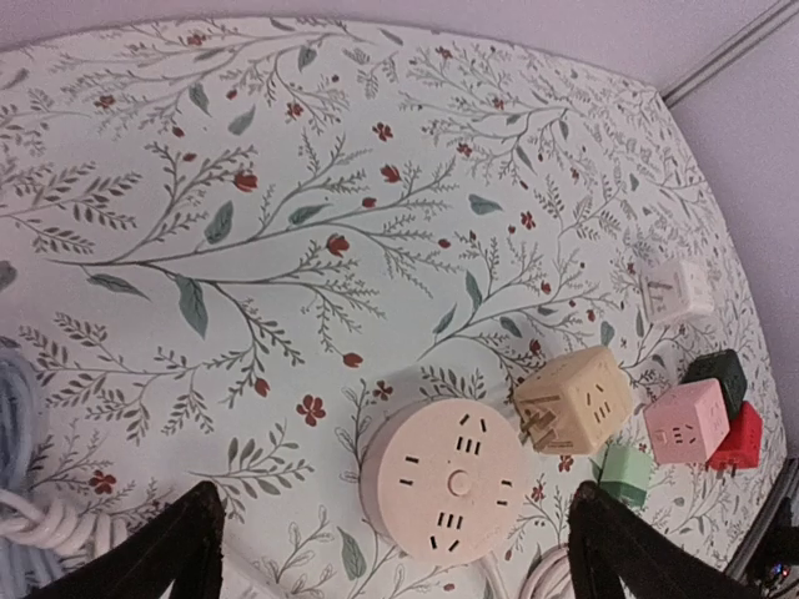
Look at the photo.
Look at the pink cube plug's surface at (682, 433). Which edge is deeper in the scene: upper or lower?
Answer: lower
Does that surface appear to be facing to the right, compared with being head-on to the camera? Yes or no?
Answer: no
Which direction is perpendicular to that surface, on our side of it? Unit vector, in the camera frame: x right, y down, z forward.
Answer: [-0.85, 0.22, -0.48]
